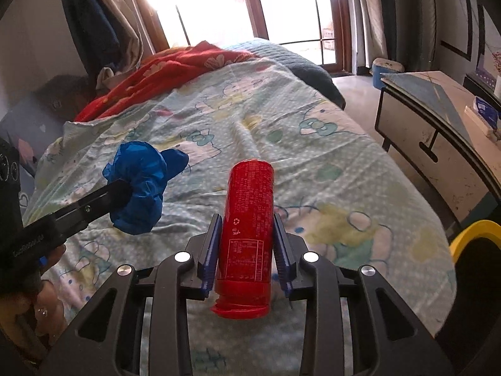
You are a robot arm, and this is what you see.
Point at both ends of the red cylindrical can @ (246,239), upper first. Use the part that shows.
(250,159) and (242,319)
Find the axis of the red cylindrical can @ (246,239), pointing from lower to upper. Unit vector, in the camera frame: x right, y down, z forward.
[0.04, -0.90, 0.44]
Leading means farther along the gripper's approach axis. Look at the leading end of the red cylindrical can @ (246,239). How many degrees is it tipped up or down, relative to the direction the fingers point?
Up by 45°.
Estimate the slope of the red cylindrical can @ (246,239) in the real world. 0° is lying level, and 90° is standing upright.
11°.
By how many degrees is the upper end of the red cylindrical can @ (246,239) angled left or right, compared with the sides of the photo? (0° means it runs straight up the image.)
Right by 3°.
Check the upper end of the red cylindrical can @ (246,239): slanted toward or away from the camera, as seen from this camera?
Away from the camera.
